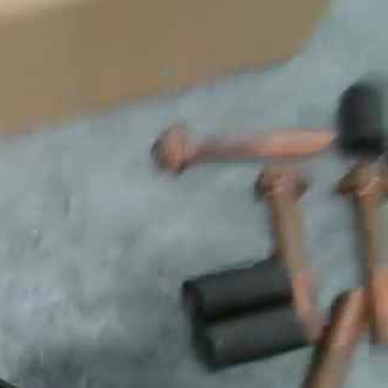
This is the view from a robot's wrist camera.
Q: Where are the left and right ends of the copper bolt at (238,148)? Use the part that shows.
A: (152,152) and (335,143)
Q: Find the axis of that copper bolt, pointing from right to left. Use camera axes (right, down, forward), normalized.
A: (-0.91, 0.03, -0.42)
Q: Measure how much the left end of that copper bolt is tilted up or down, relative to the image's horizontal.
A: down by 3 deg
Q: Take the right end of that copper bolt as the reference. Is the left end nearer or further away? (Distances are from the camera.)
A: nearer
